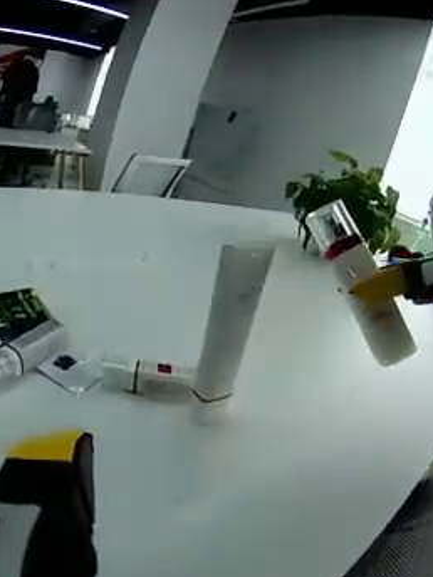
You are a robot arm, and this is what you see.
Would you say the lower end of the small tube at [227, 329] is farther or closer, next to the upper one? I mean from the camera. Farther.
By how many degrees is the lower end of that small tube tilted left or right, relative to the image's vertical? Left by 15 deg.
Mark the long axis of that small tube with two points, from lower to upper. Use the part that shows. [206, 417] and [252, 241]
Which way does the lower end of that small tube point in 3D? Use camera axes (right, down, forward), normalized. (-0.23, 0.91, 0.34)
